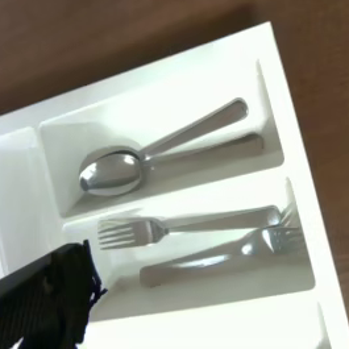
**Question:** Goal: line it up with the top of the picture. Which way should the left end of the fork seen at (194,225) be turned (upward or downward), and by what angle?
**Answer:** turn it 7 degrees upward

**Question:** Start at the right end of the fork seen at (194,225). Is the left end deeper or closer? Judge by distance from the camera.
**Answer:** deeper

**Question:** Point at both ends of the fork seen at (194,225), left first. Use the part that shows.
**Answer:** (99,236) and (281,215)

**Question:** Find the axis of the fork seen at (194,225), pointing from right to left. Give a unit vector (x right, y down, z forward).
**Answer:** (-0.86, 0.12, 0.50)

